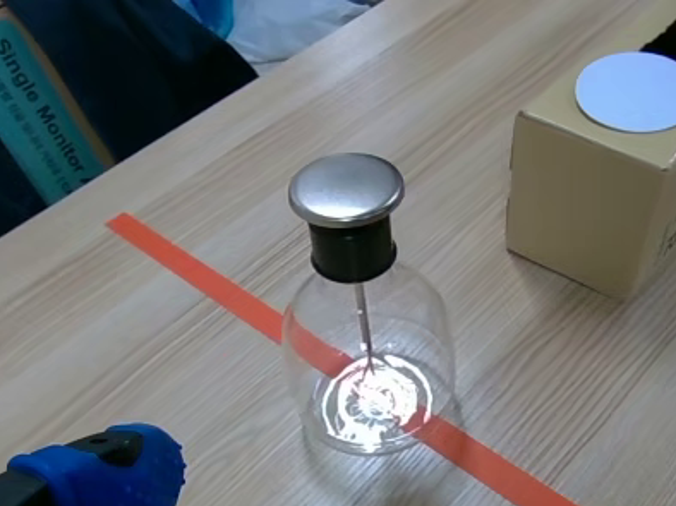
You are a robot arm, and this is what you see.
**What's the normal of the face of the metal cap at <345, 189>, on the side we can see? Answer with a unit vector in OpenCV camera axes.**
x=-0.14, y=-0.74, z=-0.66

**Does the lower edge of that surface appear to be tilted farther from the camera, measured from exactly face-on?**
no

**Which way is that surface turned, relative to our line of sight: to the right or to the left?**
left

